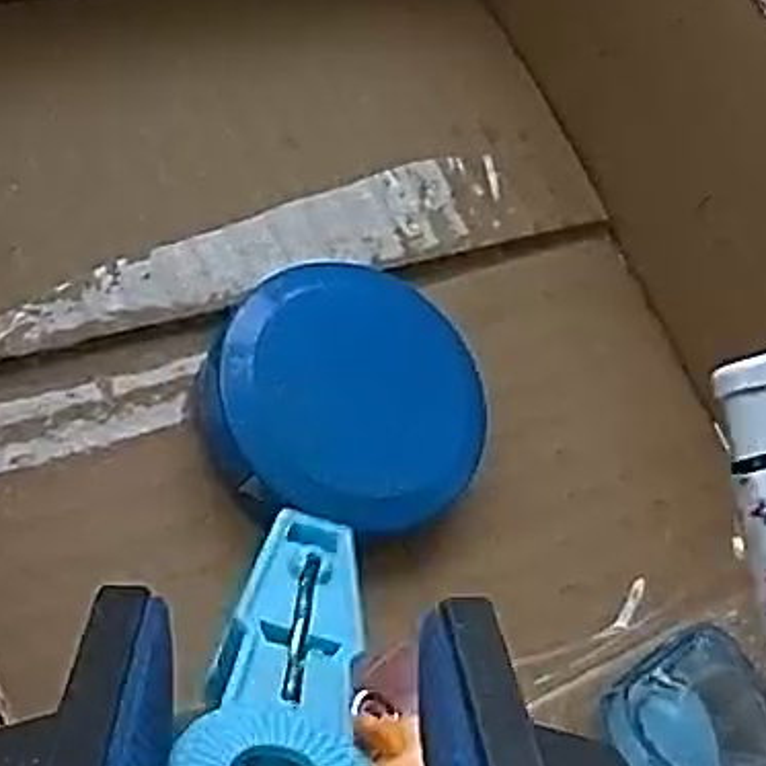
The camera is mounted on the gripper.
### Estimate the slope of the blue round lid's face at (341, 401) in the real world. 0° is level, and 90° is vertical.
2°

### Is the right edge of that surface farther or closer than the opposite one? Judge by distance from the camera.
Farther

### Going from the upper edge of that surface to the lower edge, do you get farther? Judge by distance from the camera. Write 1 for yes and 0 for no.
0

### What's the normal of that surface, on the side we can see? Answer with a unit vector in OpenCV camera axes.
[0.38, -0.40, -0.84]

